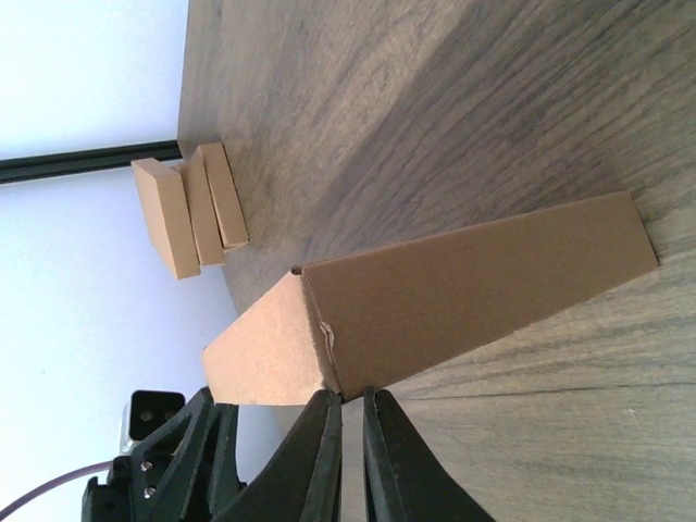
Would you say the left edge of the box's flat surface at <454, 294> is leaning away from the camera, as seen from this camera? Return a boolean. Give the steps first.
Normal (right, down, forward): [0.39, -0.26, -0.88]
Result: false
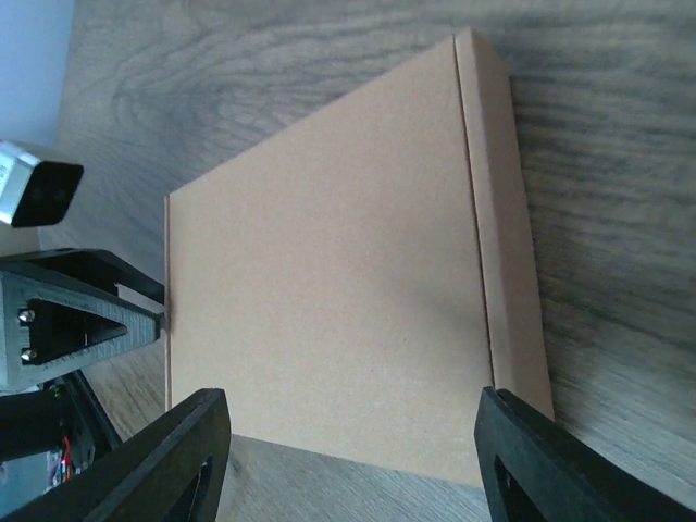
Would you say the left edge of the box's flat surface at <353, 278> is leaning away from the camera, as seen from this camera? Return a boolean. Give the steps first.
Normal (right, down, forward): [-0.68, -0.05, -0.73]
Result: true
